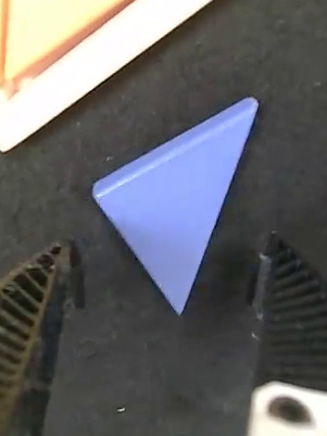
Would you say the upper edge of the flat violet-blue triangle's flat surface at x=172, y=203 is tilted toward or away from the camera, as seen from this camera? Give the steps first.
Normal (right, down, forward): x=0.12, y=0.49, z=-0.86
Result: toward
